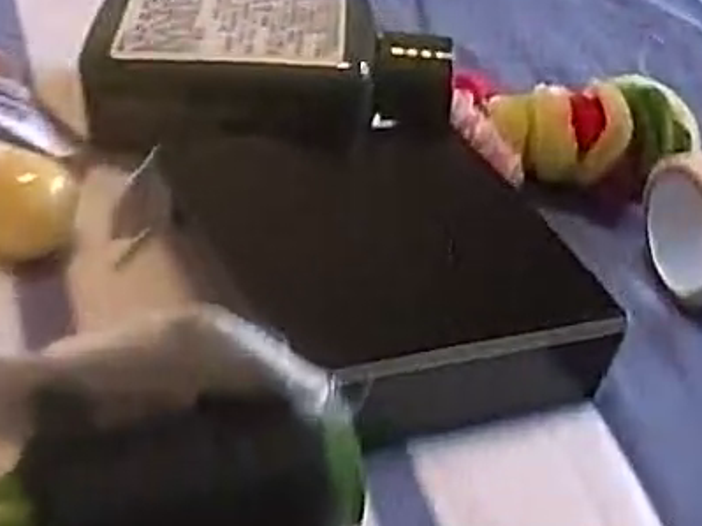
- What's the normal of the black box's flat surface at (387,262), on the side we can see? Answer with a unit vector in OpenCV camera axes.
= (0.19, -0.78, -0.59)
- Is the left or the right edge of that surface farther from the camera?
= right
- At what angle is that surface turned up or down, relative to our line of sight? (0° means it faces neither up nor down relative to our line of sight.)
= 53° up
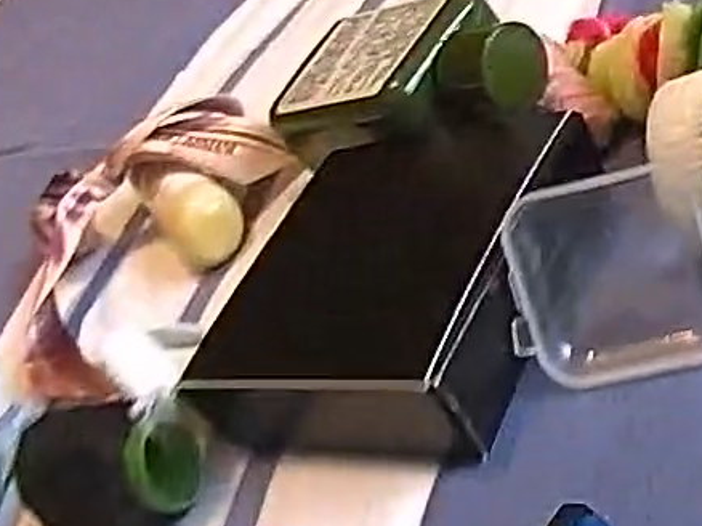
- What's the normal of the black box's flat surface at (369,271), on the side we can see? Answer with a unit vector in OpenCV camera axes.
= (-0.51, -0.70, -0.50)
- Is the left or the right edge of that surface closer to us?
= right
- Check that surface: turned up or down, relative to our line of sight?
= up
